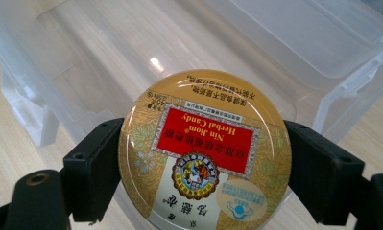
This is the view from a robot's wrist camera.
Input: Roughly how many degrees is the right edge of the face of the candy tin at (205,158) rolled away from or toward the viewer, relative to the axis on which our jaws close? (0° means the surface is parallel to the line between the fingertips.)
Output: 2° toward.
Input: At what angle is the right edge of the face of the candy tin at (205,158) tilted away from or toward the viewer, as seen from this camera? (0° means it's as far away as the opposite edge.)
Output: 6° away.
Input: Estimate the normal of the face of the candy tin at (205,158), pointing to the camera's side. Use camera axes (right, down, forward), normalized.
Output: [0.04, -0.18, -0.98]
